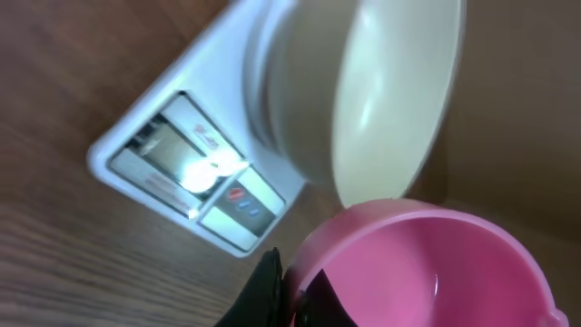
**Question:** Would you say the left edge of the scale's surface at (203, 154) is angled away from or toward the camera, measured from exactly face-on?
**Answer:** toward the camera

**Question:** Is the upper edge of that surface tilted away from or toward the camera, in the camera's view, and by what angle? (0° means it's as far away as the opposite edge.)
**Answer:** toward the camera by 23 degrees

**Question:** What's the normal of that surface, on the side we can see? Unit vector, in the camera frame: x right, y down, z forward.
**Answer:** x=0.68, y=0.37, z=-0.64

